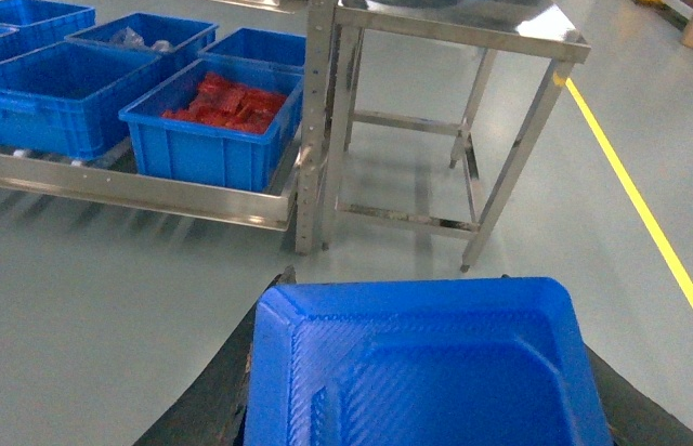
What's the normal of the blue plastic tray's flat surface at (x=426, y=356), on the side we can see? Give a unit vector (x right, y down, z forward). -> (-0.06, -0.35, -0.93)
